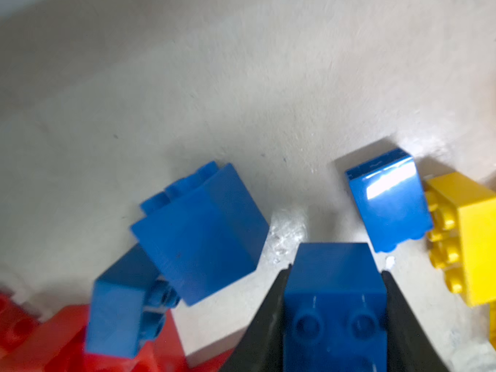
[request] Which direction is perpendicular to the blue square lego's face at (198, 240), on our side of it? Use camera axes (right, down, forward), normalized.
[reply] x=-0.25, y=0.33, z=-0.91
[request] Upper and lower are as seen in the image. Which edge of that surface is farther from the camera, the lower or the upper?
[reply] Lower.
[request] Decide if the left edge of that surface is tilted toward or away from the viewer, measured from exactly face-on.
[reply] Away.
